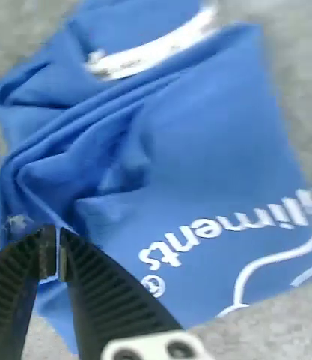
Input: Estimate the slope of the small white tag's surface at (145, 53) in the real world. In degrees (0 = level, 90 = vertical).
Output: 18 degrees.
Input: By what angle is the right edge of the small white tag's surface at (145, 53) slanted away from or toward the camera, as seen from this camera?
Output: Away from the camera by 5 degrees.
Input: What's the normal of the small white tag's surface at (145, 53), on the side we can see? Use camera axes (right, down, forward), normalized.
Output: (0.13, 0.19, -0.97)
